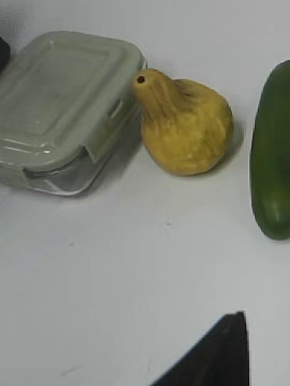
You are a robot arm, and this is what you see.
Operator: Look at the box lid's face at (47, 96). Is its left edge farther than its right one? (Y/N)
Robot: Y
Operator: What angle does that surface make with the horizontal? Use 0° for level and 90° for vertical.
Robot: 2 degrees
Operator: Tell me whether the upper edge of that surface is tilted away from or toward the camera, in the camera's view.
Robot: away
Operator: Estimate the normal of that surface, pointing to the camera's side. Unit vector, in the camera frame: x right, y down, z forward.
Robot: x=-0.24, y=-0.60, z=-0.76
